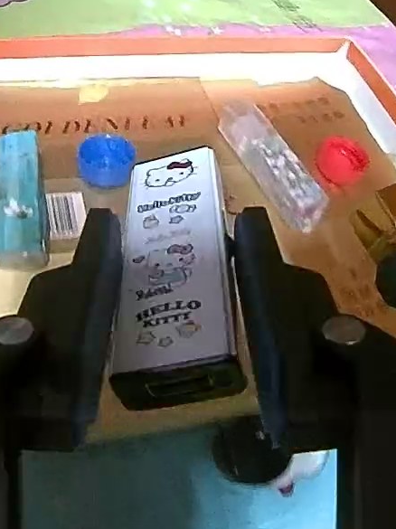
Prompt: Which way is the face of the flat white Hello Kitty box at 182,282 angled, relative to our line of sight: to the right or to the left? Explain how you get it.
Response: Normal (right, down, forward): x=-0.20, y=-0.68, z=-0.70
Result: left

